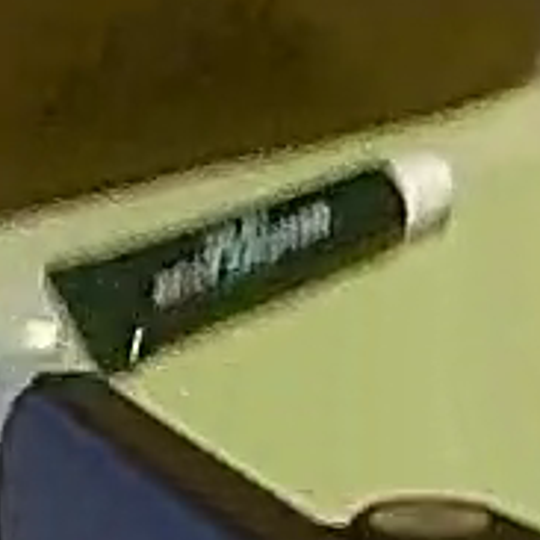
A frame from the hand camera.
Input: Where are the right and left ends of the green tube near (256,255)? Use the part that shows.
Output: (451,174) and (58,331)
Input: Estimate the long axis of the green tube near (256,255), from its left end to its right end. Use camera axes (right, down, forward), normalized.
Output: [0.86, -0.33, 0.40]
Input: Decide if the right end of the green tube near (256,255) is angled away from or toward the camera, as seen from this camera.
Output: away
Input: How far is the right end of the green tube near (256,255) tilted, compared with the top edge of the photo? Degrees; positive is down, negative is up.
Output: -22
